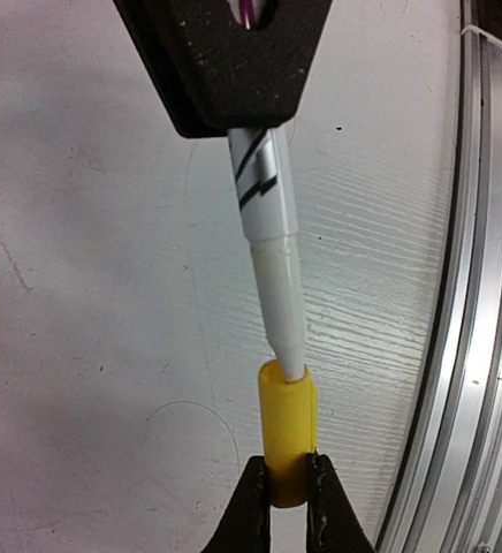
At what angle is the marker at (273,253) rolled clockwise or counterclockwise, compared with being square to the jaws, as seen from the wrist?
counterclockwise by 8 degrees
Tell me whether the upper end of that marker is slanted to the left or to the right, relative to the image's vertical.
to the left
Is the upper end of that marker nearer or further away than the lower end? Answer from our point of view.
nearer
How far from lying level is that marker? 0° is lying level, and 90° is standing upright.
24 degrees
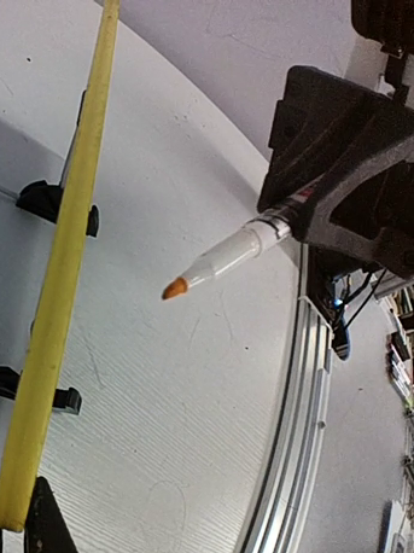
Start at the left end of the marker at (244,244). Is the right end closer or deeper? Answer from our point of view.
deeper
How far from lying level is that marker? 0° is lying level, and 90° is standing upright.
19 degrees
